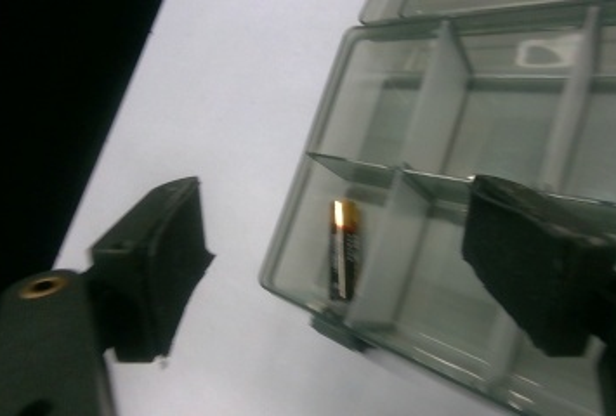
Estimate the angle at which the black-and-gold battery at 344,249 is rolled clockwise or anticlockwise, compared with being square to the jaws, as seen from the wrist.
clockwise by 2 deg
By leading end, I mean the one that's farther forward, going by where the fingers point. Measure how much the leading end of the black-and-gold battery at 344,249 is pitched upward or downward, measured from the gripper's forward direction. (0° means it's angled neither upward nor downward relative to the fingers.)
up by 60 deg
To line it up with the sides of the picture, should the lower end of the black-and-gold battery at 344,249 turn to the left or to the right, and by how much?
turn it right by 1 deg
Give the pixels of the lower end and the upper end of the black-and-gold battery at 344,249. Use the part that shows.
343,300 and 345,200
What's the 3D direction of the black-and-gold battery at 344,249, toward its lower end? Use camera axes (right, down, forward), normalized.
[-0.04, 0.98, -0.20]
